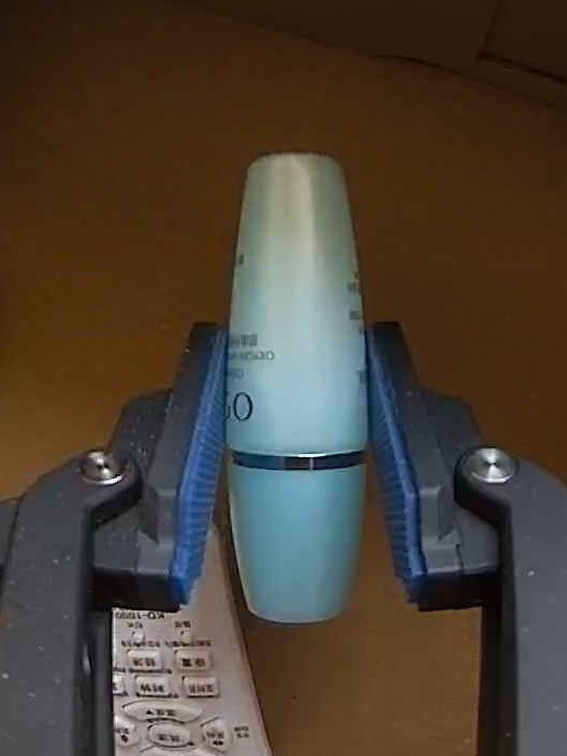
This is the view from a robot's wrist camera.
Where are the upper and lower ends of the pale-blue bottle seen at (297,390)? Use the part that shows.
(295,152) and (299,624)
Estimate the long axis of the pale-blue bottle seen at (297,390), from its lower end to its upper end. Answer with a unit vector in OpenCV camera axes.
x=0.00, y=-1.00, z=0.00
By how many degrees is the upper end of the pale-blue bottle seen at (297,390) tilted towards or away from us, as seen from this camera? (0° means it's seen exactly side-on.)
Towards by 1 deg.
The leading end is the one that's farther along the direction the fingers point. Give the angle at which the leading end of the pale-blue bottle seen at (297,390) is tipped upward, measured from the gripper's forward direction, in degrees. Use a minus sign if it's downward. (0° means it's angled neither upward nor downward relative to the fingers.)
57
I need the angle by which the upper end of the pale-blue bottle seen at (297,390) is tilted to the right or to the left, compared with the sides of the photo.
0 deg.
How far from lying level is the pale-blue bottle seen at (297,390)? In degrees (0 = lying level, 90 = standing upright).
5 deg.
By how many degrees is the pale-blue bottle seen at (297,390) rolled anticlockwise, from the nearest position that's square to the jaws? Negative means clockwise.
1
